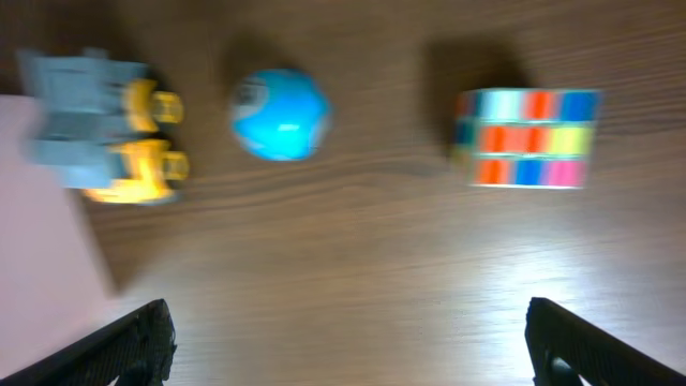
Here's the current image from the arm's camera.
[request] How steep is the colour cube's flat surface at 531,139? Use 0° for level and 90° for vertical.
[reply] 1 degree.
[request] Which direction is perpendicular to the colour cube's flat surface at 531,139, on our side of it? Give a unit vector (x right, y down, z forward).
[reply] [-0.10, 0.25, -0.96]
